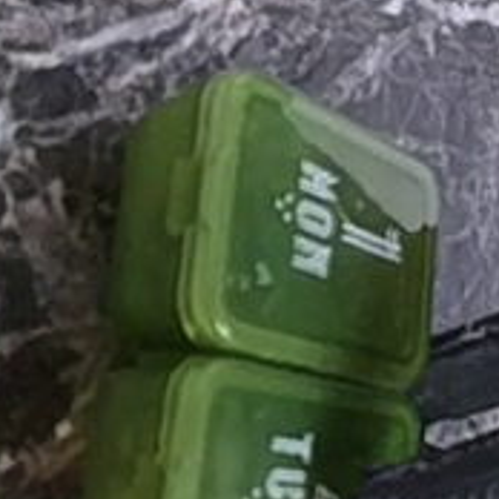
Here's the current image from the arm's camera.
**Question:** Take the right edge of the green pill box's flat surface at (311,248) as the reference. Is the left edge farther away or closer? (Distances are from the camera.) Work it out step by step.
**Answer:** Normal (right, down, forward): x=0.74, y=-0.08, z=-0.67
Result: Closer

